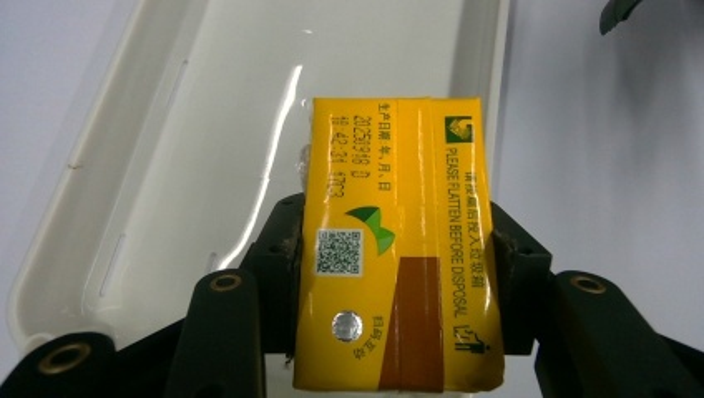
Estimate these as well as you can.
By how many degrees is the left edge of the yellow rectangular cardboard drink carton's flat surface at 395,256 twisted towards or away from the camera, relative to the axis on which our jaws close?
2° away from the camera

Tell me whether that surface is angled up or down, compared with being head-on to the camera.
up

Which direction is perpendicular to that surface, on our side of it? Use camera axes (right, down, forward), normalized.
x=-0.03, y=-0.31, z=-0.95

